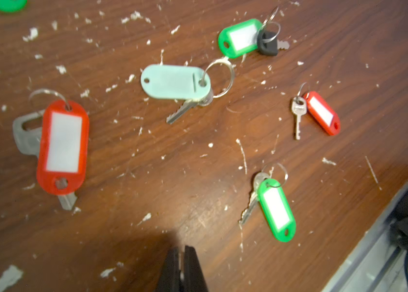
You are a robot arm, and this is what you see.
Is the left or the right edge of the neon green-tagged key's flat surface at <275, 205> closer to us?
Left.
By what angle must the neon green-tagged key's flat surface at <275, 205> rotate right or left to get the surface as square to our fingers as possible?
Turn it 20° left.
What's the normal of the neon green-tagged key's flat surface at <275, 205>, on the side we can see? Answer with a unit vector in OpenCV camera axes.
x=0.45, y=-0.17, z=-0.88
